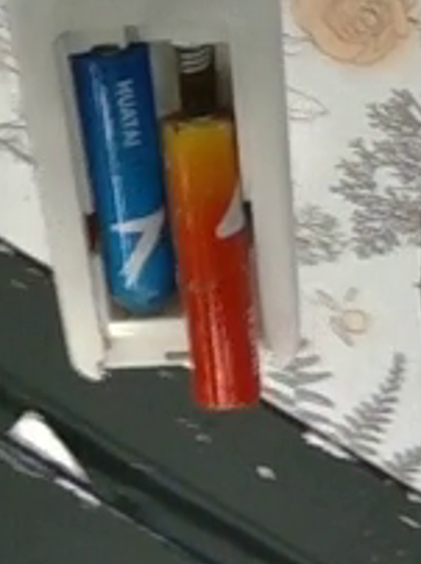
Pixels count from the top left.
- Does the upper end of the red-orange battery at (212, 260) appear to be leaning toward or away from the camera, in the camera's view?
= toward the camera
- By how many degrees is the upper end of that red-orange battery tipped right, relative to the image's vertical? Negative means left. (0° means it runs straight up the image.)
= -7
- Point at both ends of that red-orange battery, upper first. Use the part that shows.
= (195, 116) and (230, 408)
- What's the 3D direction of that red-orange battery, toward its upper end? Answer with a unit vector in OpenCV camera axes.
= x=-0.11, y=-0.86, z=-0.50
